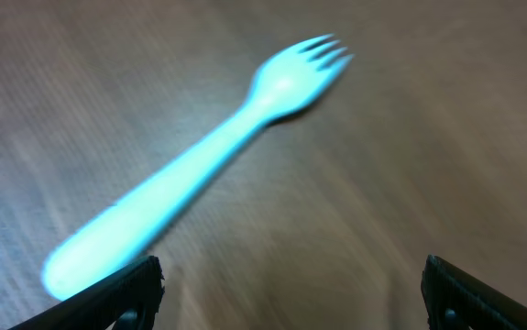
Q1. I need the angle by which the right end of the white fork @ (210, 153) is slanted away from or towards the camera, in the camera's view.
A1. 6 deg away from the camera

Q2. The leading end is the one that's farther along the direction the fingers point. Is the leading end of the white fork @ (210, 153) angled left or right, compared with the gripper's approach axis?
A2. right

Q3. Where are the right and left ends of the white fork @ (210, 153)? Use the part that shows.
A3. (339, 37) and (53, 295)

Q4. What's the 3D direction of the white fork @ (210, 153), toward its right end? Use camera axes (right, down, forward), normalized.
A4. x=0.71, y=-0.69, z=0.18

